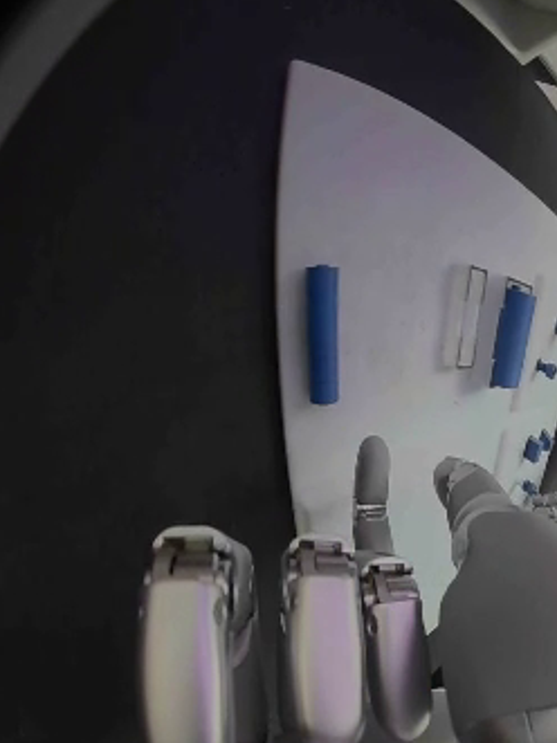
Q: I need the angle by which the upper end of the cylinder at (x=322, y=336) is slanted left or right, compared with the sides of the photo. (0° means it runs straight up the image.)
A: Left by 1 degree.
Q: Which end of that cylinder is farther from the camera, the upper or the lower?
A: Lower.
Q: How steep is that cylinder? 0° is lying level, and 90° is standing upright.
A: 1 degree.
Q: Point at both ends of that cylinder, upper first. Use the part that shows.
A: (x=322, y=266) and (x=324, y=405)
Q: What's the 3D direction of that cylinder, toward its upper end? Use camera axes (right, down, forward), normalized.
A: [-0.10, -0.96, -0.24]
